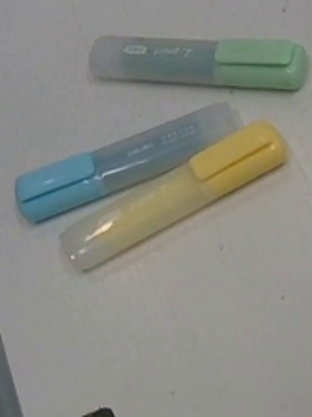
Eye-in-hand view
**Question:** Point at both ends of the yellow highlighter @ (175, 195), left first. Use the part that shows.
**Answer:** (67, 256) and (280, 135)

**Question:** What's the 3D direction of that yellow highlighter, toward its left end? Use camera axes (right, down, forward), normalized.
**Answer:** x=-0.85, y=0.50, z=0.14

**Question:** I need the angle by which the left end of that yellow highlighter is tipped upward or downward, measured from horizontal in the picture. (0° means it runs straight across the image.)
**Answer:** down by 30°

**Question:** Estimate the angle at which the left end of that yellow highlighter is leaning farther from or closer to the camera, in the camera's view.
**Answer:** farther by 6°

